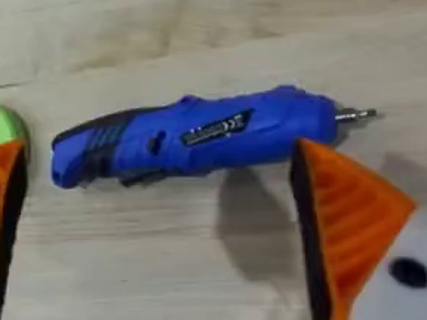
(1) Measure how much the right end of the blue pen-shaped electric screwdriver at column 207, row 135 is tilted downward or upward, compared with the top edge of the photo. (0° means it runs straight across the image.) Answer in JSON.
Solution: {"direction": "up", "degrees": 8}
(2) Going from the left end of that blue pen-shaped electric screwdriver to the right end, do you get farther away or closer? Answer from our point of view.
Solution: closer
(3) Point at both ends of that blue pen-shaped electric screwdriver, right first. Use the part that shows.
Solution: column 375, row 110 and column 49, row 159
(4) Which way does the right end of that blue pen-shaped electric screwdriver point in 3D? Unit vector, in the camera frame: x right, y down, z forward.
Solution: x=0.95, y=-0.13, z=-0.29
